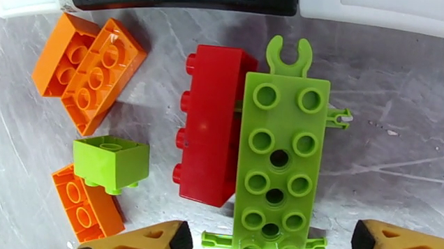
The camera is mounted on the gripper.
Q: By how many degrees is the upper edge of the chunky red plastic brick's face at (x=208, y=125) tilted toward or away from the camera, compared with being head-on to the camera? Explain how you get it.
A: Normal (right, down, forward): [-0.29, 0.08, -0.95]
Result: 5 deg toward the camera
